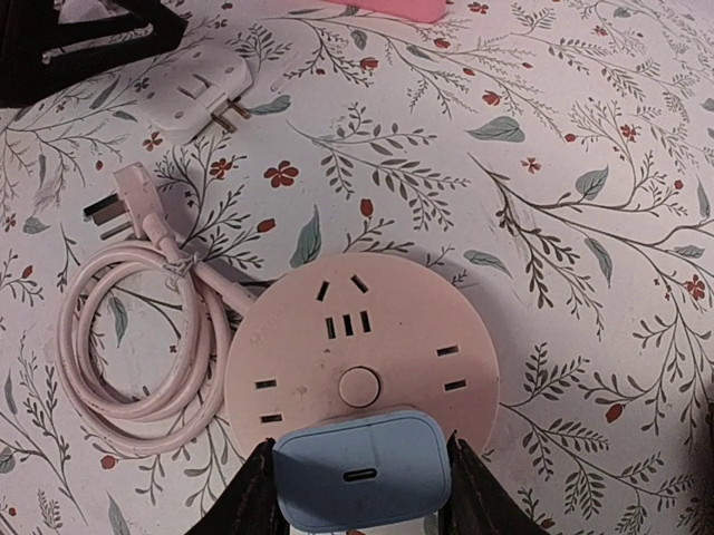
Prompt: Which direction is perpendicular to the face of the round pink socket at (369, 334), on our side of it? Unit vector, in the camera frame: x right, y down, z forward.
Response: x=-0.05, y=-0.30, z=-0.95

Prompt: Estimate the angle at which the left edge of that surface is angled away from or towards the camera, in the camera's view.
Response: Away by 1 deg

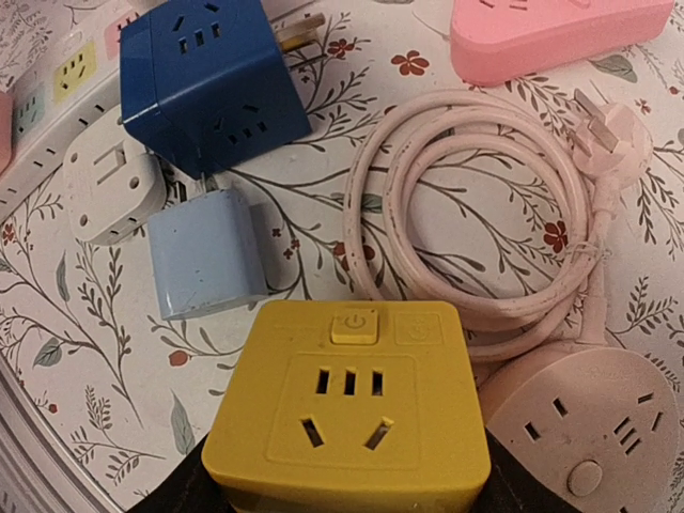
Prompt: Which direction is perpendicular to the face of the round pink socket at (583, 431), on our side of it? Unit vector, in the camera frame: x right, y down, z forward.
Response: x=-0.12, y=-0.16, z=-0.98

